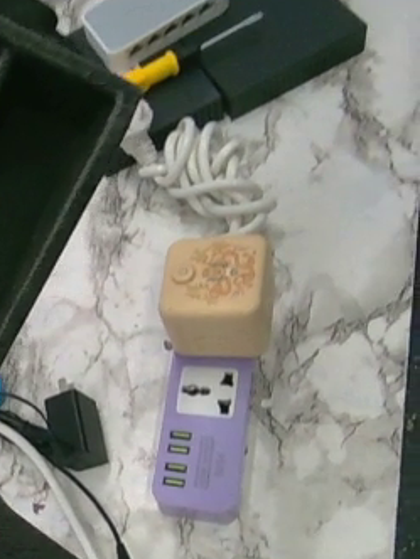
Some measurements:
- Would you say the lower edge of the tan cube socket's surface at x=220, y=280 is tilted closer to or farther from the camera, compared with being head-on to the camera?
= Closer to the camera.
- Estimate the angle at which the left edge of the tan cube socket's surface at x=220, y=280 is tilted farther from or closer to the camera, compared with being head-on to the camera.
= Farther from the camera by 9 degrees.
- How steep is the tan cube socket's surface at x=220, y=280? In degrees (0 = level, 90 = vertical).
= 4 degrees.
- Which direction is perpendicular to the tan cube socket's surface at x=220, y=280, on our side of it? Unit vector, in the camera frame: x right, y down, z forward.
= [-0.15, -0.53, -0.84]
